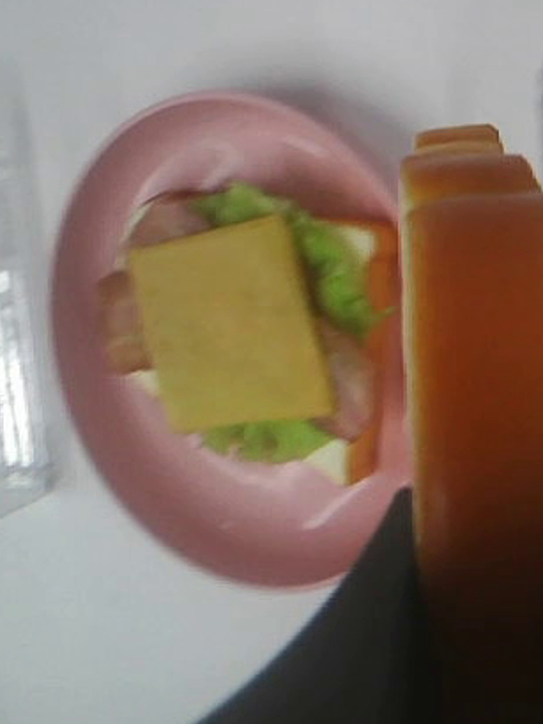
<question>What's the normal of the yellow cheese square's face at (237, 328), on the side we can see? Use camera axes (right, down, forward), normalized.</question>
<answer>[-0.65, 0.19, -0.74]</answer>
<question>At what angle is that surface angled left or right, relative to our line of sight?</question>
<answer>43° left.</answer>
